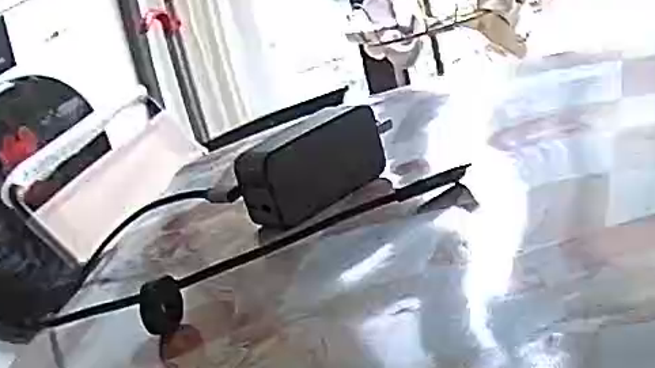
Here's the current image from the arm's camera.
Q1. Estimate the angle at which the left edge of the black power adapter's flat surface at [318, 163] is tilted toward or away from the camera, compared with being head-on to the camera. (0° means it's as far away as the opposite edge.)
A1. Toward by 24 deg.

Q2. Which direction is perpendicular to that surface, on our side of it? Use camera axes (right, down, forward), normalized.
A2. [0.42, -0.08, -0.90]

